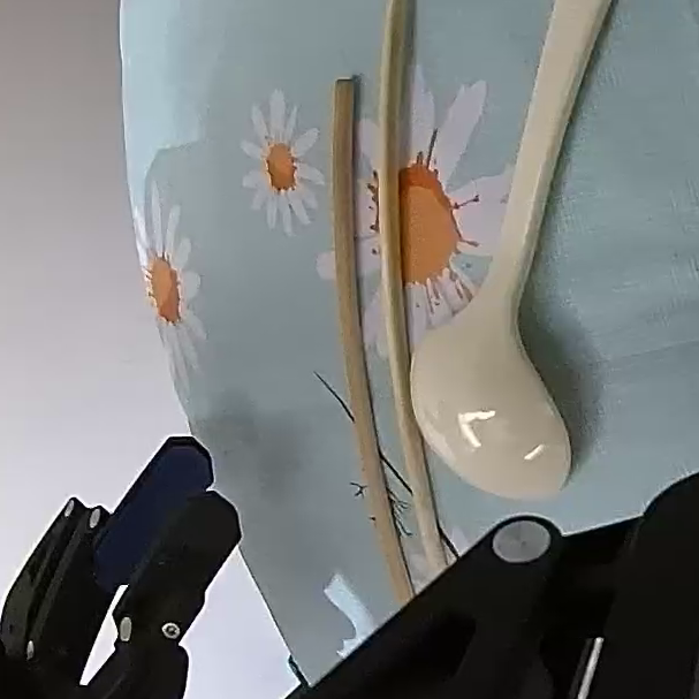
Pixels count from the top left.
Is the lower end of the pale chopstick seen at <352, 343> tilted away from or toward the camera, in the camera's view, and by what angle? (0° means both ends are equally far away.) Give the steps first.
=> Ends: lower <406, 603>; upper <346, 77>
Axis, upper to lower (right, down, forward): x=0.08, y=0.95, z=0.30
Result: Away from the camera by 20 degrees.
